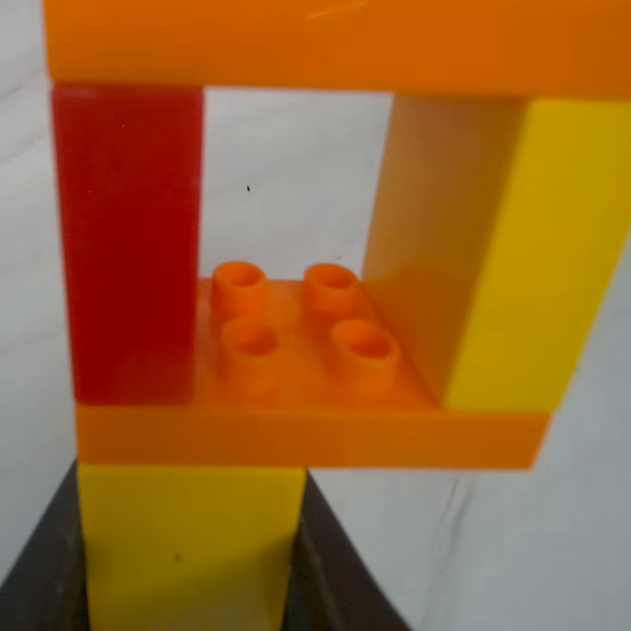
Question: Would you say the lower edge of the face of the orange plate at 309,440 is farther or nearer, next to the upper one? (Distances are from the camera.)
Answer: Farther

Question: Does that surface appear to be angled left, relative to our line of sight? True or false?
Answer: False

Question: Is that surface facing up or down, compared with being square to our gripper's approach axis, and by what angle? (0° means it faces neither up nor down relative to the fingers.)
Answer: 9 degrees up

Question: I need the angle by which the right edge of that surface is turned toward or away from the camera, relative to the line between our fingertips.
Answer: 0 degrees

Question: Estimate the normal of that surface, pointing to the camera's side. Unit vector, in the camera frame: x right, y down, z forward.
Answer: x=0.24, y=0.50, z=-0.84

